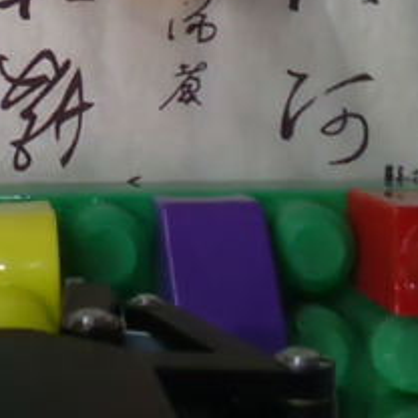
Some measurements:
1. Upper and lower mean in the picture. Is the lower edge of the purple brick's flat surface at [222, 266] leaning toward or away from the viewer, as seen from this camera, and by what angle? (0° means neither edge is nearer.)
toward by 8°
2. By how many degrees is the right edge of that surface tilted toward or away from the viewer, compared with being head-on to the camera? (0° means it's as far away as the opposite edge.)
away by 14°
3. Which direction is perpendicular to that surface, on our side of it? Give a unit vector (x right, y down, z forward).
(0.23, -0.19, -0.95)
